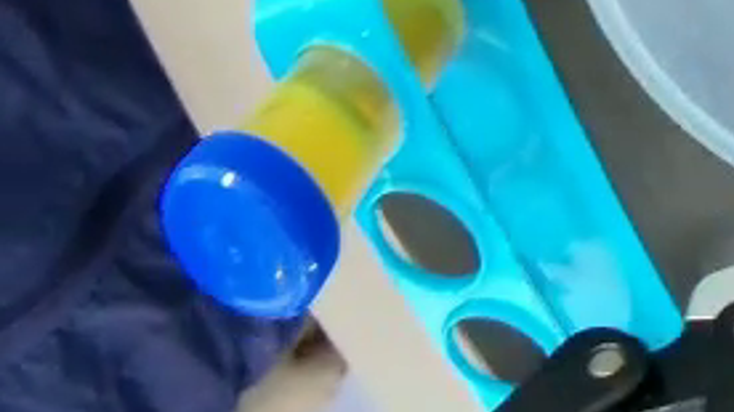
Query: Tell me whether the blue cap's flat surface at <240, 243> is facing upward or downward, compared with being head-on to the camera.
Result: downward
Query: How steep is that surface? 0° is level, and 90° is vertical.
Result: 8 degrees
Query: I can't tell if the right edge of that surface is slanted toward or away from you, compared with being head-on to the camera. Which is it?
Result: toward me
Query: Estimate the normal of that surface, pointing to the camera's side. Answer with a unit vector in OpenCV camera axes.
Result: (-0.35, 0.53, -0.77)
